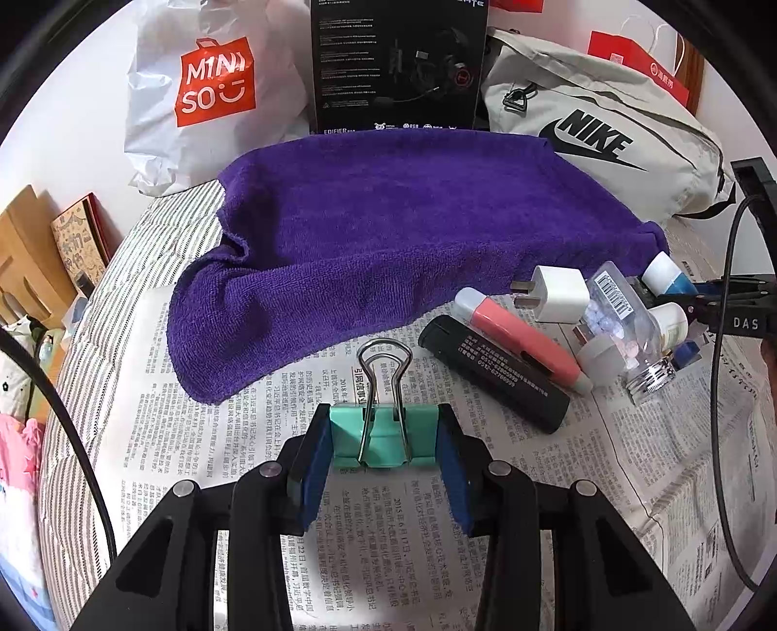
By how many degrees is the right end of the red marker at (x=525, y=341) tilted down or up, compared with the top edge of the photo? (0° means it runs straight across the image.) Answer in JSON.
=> {"direction": "down", "degrees": 36}
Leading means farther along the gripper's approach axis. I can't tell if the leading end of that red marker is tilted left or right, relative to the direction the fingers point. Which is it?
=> left
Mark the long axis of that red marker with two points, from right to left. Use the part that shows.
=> (x=591, y=390) and (x=456, y=294)
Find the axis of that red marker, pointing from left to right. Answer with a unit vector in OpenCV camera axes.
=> x=0.75, y=0.53, z=-0.39
